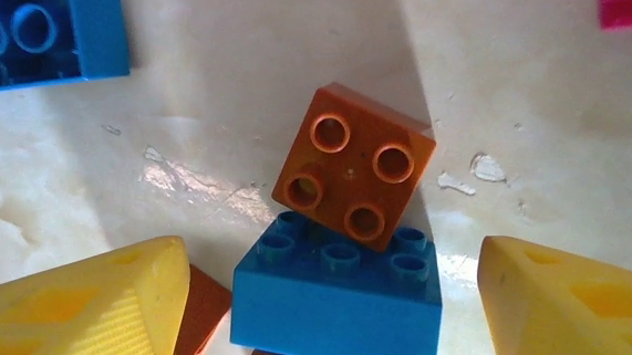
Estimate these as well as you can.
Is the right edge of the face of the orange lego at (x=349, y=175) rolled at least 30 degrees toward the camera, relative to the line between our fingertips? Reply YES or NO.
NO
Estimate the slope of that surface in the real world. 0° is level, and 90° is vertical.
3 degrees
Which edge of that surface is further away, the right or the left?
The left edge
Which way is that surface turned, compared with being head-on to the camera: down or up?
Down
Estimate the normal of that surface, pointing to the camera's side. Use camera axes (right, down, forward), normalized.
x=-0.27, y=0.26, z=-0.93
